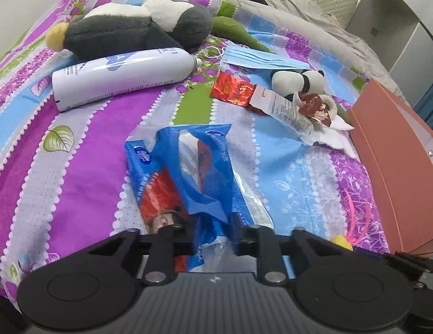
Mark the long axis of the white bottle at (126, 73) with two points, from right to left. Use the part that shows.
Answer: (201, 61) and (54, 95)
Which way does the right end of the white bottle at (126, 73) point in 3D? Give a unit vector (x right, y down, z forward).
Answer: (0.79, -0.35, 0.51)
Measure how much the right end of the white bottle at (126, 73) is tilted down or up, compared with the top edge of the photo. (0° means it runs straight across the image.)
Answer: up by 13°
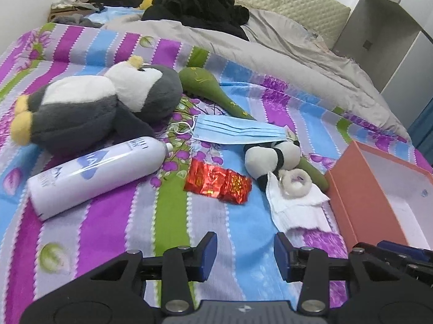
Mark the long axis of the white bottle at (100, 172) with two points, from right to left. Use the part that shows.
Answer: (172, 145) and (32, 204)
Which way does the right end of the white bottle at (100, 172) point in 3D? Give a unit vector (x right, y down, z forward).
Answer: (0.71, -0.31, 0.64)
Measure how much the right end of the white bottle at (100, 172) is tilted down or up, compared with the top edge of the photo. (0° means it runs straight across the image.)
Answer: up by 23°
